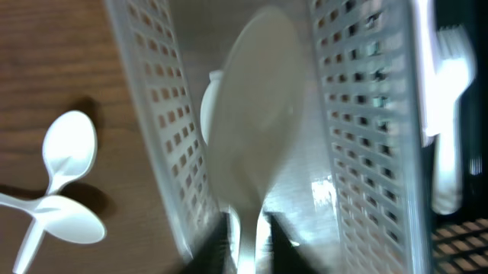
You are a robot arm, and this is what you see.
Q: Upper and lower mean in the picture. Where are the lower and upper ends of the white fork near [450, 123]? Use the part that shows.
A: [443, 214] and [458, 26]
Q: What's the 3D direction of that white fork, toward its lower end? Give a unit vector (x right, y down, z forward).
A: x=0.10, y=0.97, z=0.20
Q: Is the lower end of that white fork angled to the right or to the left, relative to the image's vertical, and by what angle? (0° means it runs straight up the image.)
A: 4° left
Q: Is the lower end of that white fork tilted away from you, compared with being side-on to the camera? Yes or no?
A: yes
